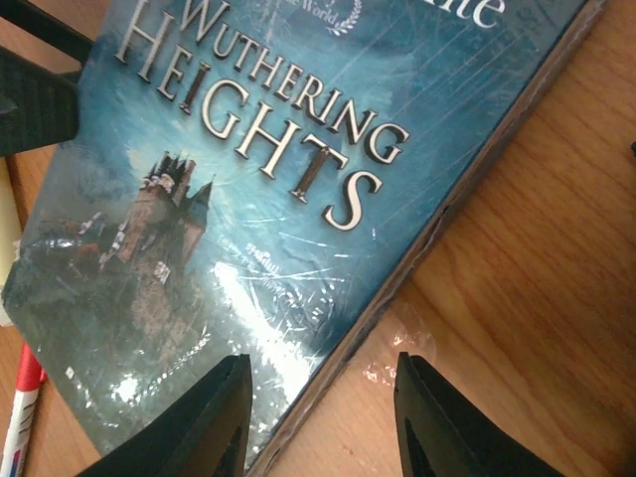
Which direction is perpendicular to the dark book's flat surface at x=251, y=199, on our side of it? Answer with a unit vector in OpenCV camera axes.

[-0.46, 0.02, -0.89]

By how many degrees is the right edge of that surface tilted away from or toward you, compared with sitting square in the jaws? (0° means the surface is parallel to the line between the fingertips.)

Toward me by 26°

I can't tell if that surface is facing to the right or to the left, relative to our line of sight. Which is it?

To the left

